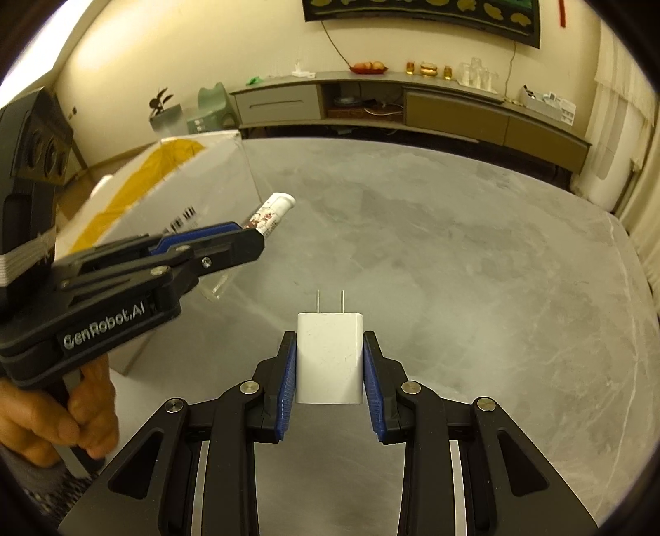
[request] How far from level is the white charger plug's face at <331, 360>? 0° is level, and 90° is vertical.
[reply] 15 deg.
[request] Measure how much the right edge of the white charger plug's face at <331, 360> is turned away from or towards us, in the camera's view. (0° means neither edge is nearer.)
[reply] 2 deg towards us.
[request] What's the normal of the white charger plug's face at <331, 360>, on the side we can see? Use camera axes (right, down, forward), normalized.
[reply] [-0.05, -0.41, -0.91]
